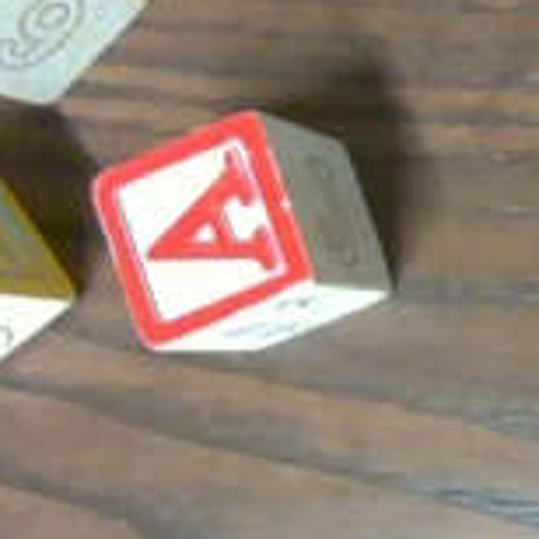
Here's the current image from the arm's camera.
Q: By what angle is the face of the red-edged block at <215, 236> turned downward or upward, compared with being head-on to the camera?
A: 6 degrees up
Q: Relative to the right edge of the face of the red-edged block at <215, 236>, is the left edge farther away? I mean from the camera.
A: yes
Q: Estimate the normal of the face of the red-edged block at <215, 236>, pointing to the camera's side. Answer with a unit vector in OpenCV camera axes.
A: x=-0.50, y=-0.07, z=-0.86
